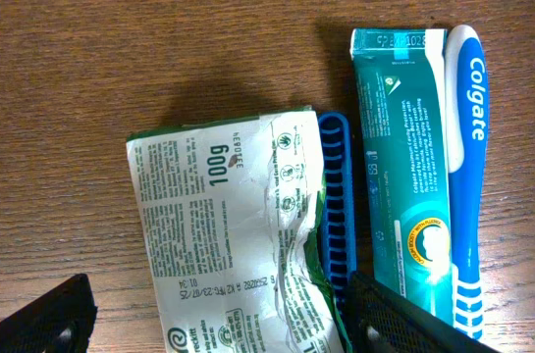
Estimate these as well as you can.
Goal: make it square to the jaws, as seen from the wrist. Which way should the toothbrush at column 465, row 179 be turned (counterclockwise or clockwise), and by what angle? Turn it CW by 4 degrees.
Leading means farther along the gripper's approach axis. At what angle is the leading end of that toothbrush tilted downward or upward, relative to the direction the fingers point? Up by 68 degrees.
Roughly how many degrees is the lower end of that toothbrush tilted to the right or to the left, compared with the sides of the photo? 0 degrees.
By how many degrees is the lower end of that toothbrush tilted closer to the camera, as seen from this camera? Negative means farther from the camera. -6
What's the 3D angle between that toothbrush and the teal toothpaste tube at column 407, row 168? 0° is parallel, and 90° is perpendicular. 7 degrees.
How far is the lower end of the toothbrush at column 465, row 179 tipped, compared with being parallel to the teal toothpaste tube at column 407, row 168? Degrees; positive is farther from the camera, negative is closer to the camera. 6
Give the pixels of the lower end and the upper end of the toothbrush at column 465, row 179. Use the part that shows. column 465, row 336 and column 466, row 23
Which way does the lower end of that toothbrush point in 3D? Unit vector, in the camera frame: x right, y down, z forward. [0.04, 1.00, 0.07]
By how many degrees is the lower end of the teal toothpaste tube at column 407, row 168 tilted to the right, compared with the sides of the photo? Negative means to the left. 4
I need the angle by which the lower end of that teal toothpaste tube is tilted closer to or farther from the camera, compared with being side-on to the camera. Closer by 3 degrees.
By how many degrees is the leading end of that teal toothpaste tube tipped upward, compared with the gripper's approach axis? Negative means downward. 61
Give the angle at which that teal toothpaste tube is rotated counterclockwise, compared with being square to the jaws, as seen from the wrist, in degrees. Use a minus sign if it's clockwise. 3
